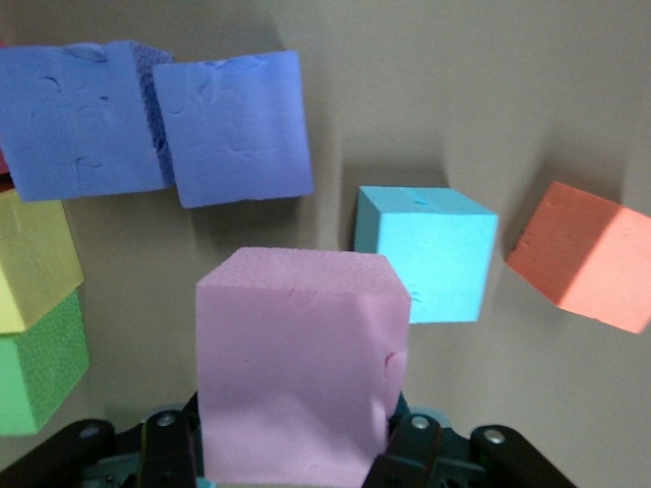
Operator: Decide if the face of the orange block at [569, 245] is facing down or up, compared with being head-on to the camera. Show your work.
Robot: Normal (right, down, forward): x=-0.93, y=-0.31, z=-0.20
Result: Up.
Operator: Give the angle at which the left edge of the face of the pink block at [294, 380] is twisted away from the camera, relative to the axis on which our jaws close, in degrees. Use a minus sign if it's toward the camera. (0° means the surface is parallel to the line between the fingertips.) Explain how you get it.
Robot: Normal (right, down, forward): x=0.01, y=0.20, z=-0.98
Line between the fingertips: x=1.00, y=-0.02, z=-0.01
Result: -1
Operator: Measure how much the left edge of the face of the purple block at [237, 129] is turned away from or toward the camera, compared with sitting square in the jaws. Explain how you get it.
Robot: Normal (right, down, forward): x=0.10, y=0.32, z=-0.94
Line between the fingertips: x=1.00, y=-0.02, z=-0.01
Result: Toward the camera by 6°.
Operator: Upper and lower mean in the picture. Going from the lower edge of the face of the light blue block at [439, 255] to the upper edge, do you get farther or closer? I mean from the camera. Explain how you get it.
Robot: Normal (right, down, forward): x=0.09, y=0.36, z=-0.93
Result: Closer.
